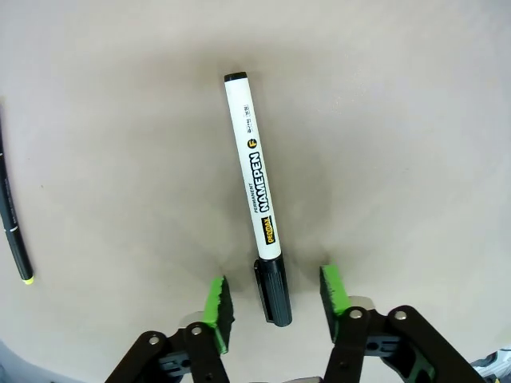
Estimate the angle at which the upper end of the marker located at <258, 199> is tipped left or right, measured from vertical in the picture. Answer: left by 10 degrees
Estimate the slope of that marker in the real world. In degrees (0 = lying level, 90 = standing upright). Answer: 5 degrees
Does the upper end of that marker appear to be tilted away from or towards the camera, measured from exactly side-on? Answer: towards the camera
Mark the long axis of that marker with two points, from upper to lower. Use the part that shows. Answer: <235, 73> and <281, 326>
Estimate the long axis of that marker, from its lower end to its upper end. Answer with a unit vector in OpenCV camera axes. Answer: x=-0.17, y=-0.95, z=-0.28
